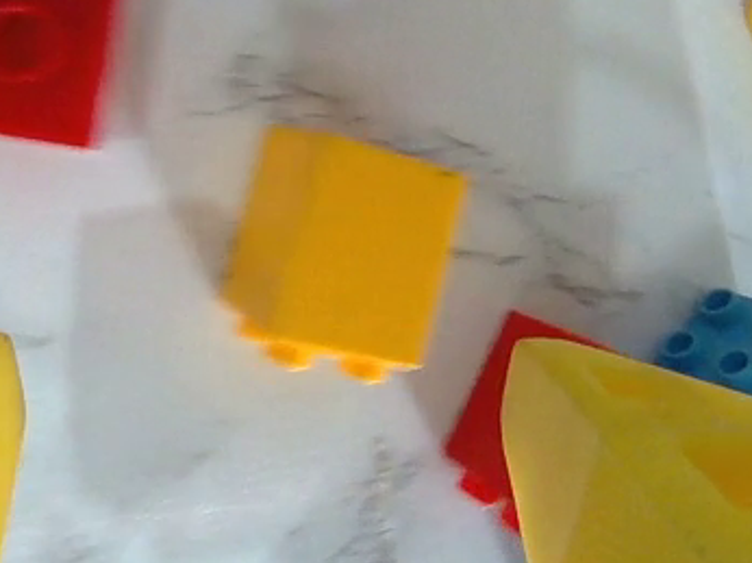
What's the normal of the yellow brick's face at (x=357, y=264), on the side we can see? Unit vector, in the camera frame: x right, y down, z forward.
(0.45, 0.21, -0.87)
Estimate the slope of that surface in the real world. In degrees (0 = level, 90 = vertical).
1 degree.
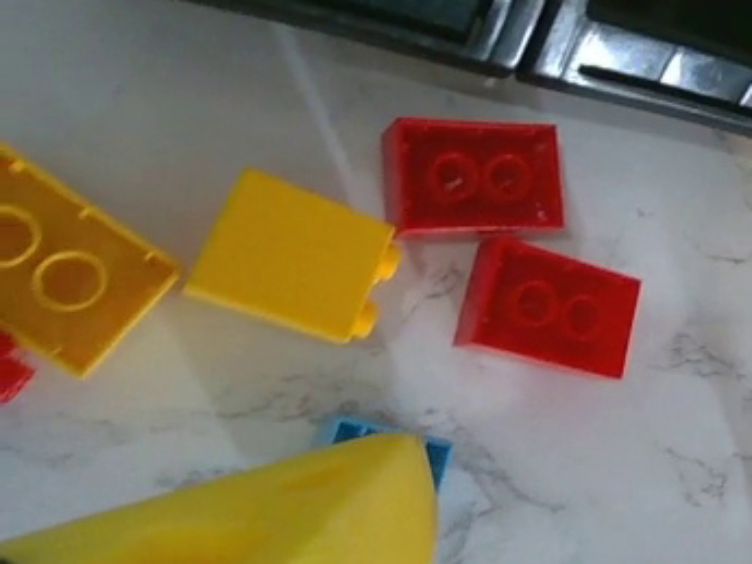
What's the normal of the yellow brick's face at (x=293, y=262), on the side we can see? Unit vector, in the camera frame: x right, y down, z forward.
(0.22, -0.11, -0.97)
